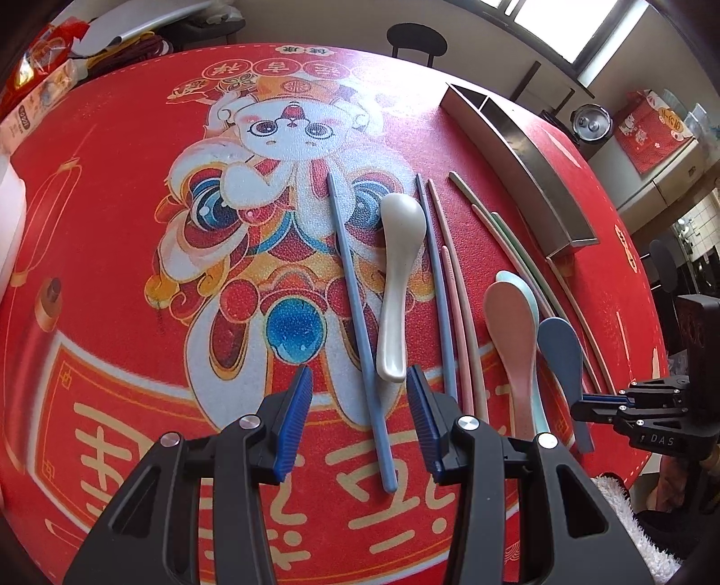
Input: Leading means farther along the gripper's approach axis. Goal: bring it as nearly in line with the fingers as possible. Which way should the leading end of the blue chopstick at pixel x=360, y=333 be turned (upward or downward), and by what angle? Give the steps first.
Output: Ends: upper x=329, y=172; lower x=392, y=492
Axis, lower to upper (right, down, forward): [-0.19, -0.92, 0.34]
Fingers: [-0.02, -0.24, 0.97]
Result: turn it down by 56 degrees
